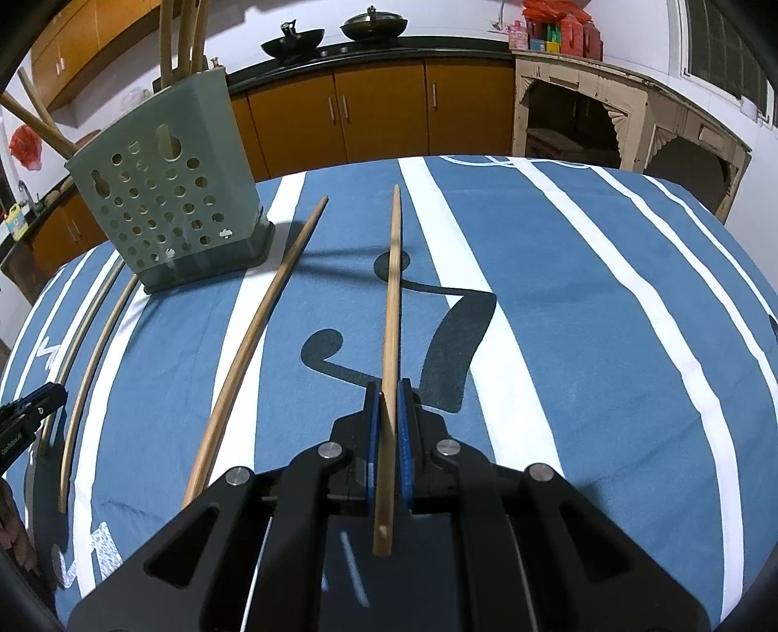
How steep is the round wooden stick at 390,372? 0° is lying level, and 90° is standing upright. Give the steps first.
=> Ends: upper 397,185; lower 382,556
Axis, lower to upper (right, down, forward): [0.04, -0.76, 0.65]
Up: [-0.08, -0.64, -0.76]
Result: 1°
